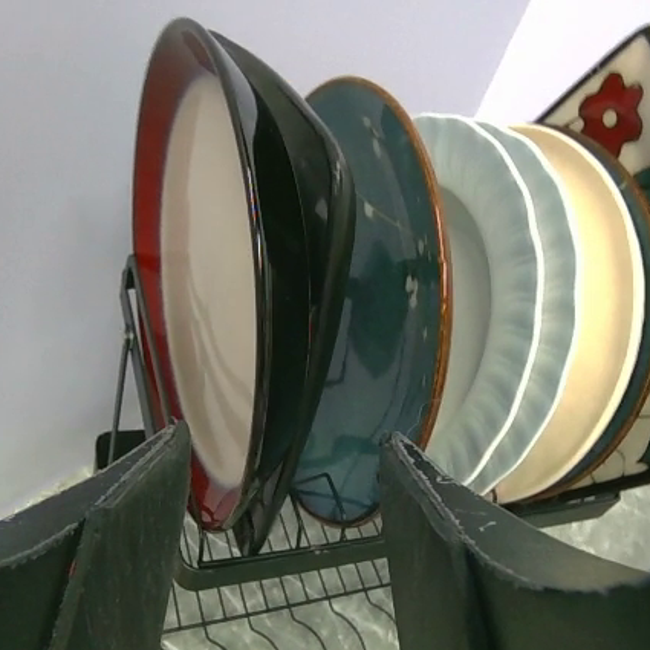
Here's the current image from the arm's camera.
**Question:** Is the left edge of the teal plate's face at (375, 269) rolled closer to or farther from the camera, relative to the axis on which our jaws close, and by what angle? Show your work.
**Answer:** Normal (right, down, forward): x=-0.87, y=0.00, z=-0.49
Line between the fingertips: x=1.00, y=0.01, z=0.02
Result: 62° farther

